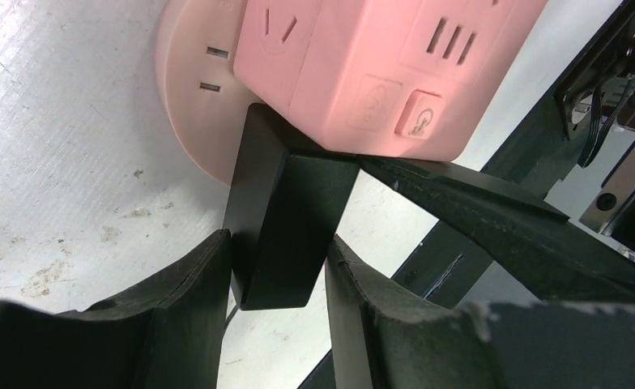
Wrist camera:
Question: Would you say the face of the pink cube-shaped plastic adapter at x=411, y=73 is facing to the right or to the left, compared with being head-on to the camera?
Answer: right

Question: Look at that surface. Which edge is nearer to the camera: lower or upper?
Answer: upper

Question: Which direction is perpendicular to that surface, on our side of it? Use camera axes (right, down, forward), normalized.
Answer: [0.49, 0.53, -0.69]

